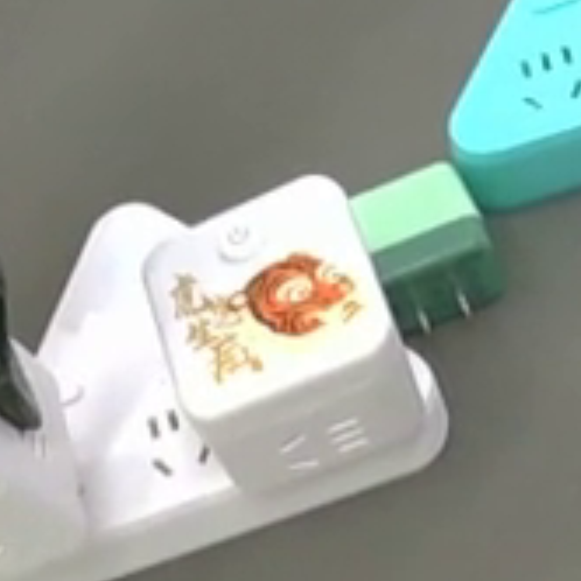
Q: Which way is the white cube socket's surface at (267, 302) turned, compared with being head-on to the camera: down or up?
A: Up.
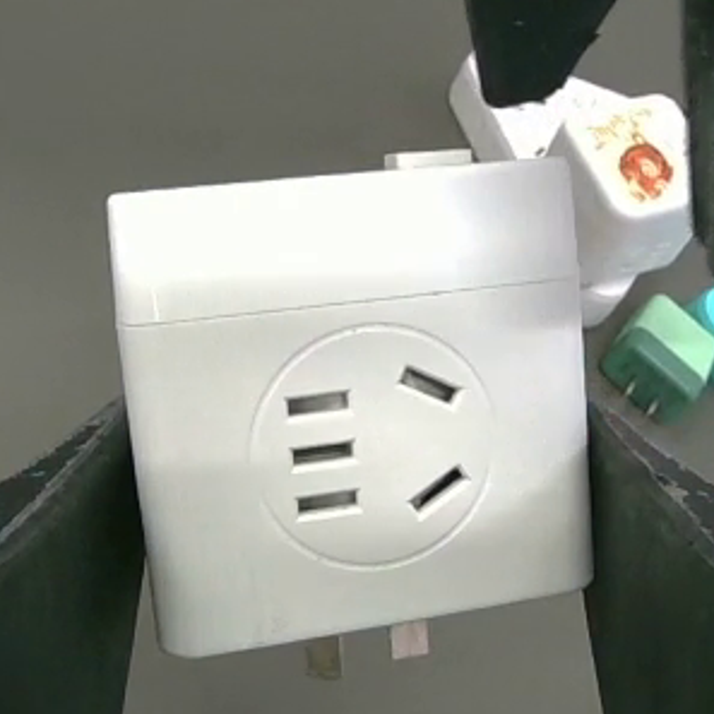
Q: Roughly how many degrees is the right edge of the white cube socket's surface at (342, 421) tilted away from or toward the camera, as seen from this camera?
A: 7° away from the camera.
